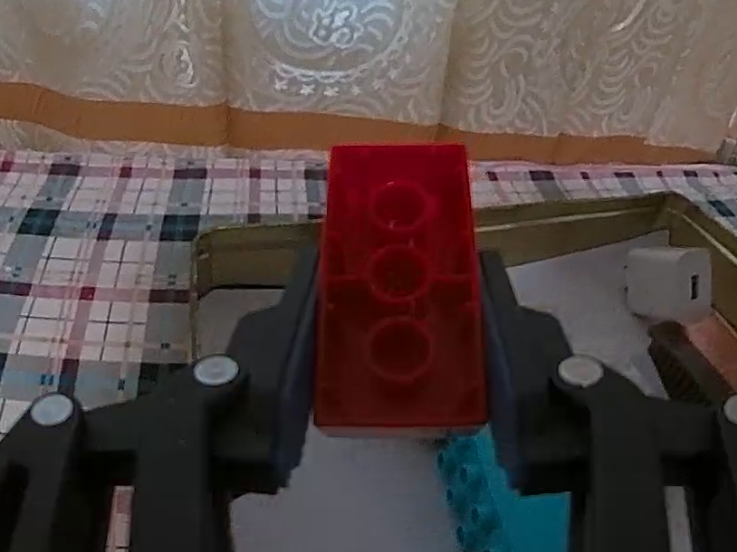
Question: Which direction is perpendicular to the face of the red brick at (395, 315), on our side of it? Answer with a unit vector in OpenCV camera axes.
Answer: (-0.05, -0.34, -0.94)

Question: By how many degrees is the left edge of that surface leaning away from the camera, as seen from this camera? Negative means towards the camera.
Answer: 0

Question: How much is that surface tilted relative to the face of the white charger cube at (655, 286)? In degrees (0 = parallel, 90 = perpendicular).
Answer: 79°

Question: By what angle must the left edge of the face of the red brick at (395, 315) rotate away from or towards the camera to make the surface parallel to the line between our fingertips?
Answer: Turn it 1° towards the camera

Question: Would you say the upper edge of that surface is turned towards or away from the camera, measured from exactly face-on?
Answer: Away

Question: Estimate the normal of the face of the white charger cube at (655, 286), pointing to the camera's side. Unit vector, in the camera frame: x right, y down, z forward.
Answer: (-0.99, 0.00, -0.16)

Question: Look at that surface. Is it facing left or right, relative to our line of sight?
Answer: Left

